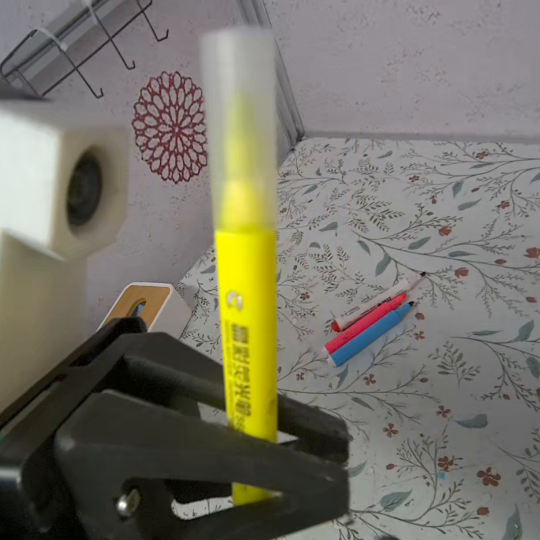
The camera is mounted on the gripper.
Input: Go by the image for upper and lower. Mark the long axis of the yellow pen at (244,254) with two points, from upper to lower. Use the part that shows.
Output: (234,28) and (253,442)
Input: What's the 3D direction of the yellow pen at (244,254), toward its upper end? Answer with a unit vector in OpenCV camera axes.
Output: (-0.02, -0.96, -0.28)
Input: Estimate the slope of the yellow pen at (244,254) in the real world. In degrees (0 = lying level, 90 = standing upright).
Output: 56 degrees
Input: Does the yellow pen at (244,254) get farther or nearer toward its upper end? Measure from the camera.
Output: nearer
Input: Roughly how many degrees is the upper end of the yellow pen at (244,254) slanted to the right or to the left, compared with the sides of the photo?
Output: to the left by 3 degrees
